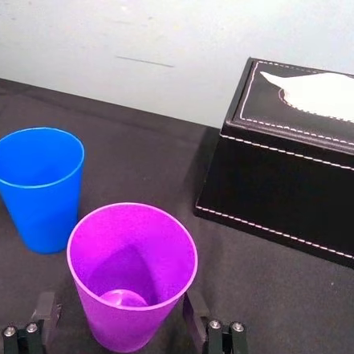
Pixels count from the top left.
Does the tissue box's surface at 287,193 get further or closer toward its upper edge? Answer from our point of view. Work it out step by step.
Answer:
Normal (right, down, forward): [-0.27, 0.60, -0.75]
Result: closer
